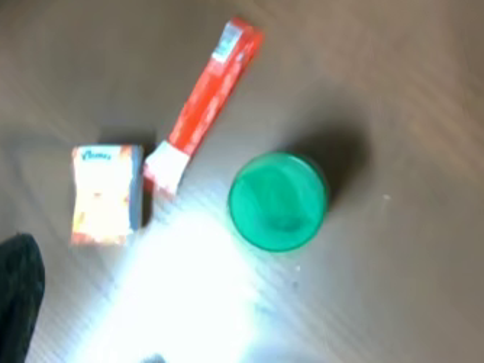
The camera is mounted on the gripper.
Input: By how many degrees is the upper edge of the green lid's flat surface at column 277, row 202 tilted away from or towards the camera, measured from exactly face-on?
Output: 5° towards.
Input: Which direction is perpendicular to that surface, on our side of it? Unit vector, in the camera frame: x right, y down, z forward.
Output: [-0.21, 0.04, -0.98]
